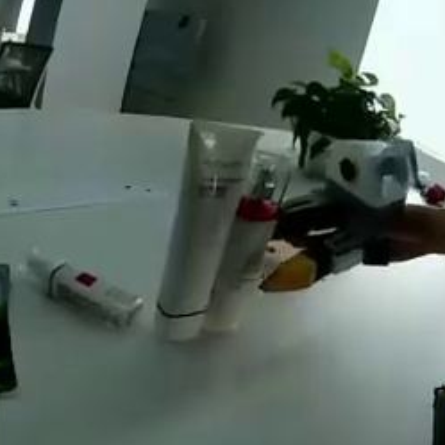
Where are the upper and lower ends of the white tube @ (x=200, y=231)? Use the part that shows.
(x=227, y=123) and (x=173, y=339)
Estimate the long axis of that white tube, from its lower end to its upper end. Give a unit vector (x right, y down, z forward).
x=0.24, y=-0.90, z=-0.36
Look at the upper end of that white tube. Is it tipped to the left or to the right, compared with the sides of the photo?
to the right
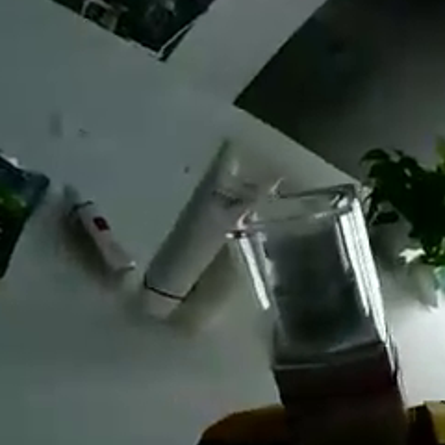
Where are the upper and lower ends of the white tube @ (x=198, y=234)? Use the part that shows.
(x=250, y=157) and (x=150, y=313)
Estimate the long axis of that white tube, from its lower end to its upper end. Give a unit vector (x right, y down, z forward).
x=0.52, y=-0.74, z=-0.42
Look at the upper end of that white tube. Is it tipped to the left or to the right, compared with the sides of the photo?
to the right
